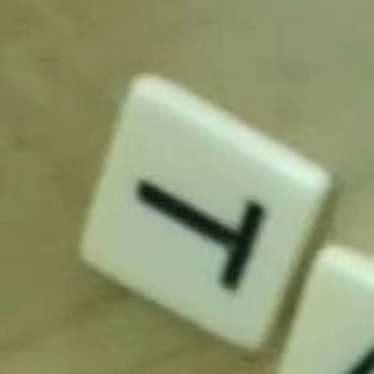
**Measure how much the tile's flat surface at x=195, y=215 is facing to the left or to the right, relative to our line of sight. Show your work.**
Normal (right, down, forward): (-0.41, 0.17, -0.90)
Result: 25° left

